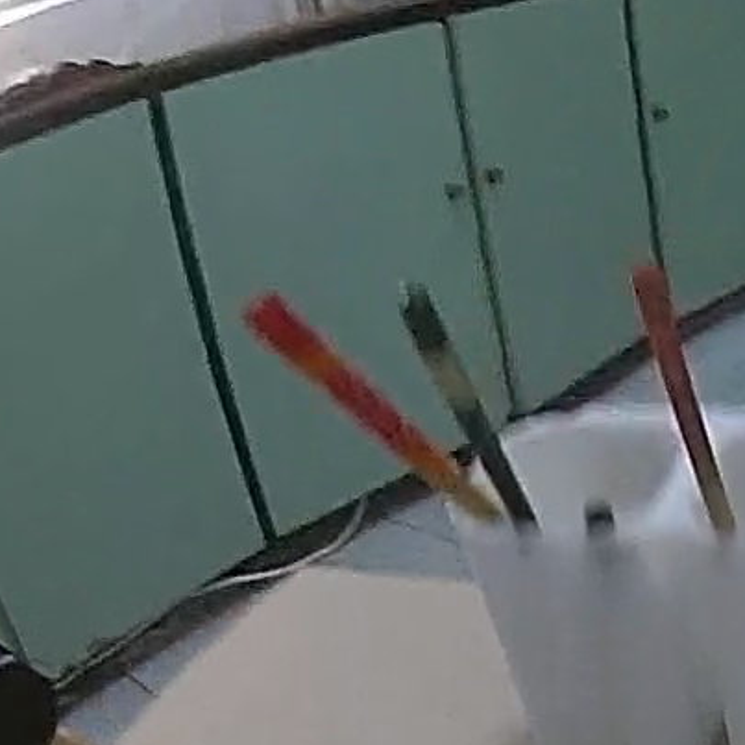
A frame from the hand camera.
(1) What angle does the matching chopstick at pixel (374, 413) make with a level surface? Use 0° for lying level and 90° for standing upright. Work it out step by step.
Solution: Ends: left (251, 301); right (499, 523)
Axis, right to left (right, down, forward): x=-0.70, y=-0.63, z=-0.33
Up: x=-0.24, y=-0.92, z=-0.30
Result: 58°.
